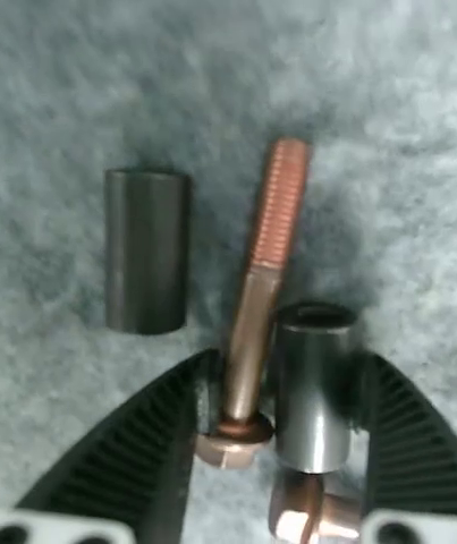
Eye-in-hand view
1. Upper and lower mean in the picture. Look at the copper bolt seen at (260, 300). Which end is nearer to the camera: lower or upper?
the upper end
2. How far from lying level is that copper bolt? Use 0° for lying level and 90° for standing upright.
6 degrees
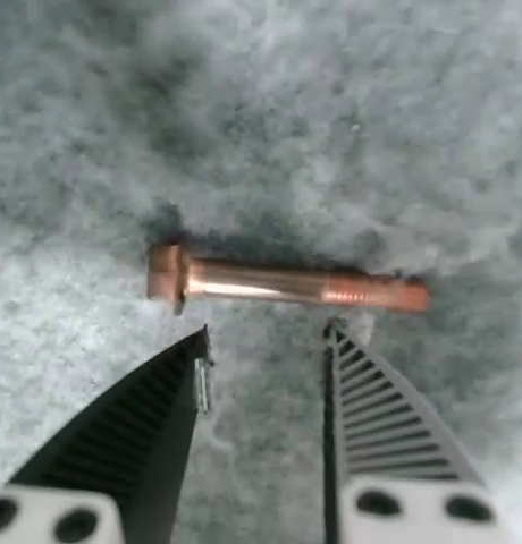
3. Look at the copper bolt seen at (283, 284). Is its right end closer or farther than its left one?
farther
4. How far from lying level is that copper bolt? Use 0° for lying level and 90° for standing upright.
5 degrees
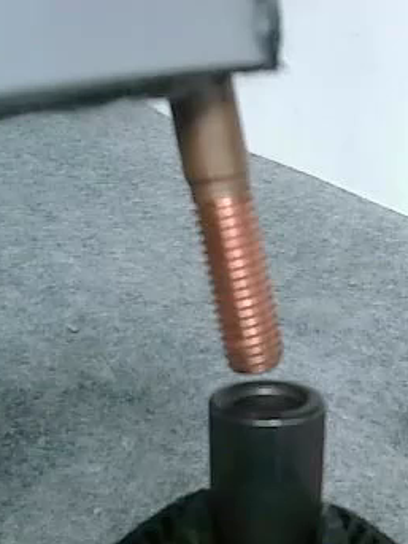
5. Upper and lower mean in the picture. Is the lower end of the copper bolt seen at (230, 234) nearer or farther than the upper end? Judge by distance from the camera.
farther
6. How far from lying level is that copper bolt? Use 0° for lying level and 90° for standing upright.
69 degrees
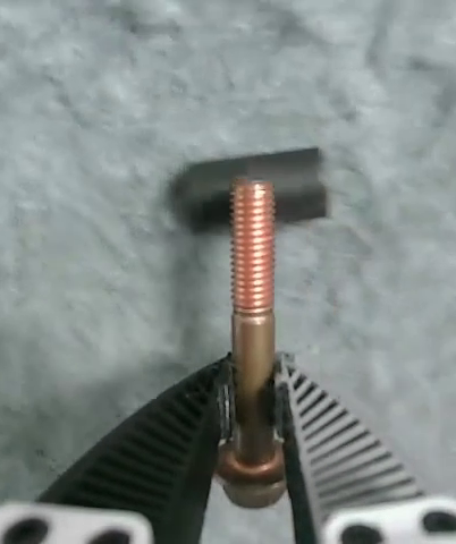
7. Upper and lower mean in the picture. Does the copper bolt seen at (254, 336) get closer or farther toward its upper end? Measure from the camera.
closer
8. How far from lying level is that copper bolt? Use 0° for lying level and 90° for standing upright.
10 degrees
